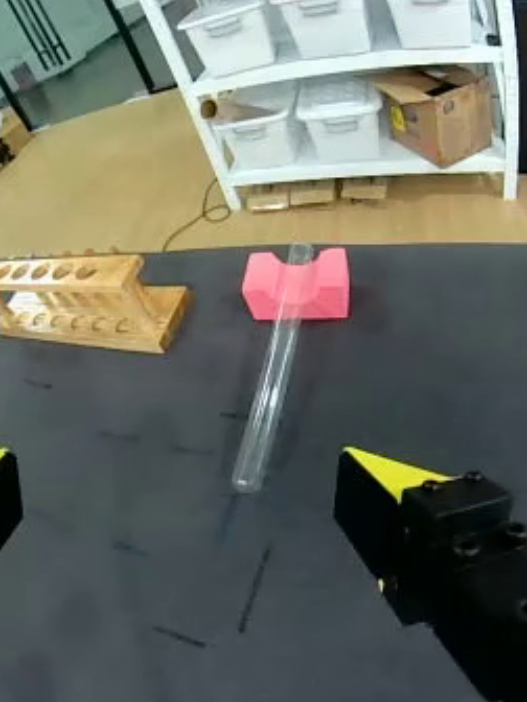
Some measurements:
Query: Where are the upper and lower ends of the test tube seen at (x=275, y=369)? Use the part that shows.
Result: (x=298, y=242) and (x=247, y=493)
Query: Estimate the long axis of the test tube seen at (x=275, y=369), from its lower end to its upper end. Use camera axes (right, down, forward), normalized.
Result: (0.19, -0.91, 0.38)
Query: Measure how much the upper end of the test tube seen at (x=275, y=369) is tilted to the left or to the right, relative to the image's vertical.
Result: 11 degrees to the right.
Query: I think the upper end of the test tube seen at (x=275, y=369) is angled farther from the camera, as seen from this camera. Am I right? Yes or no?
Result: Yes.
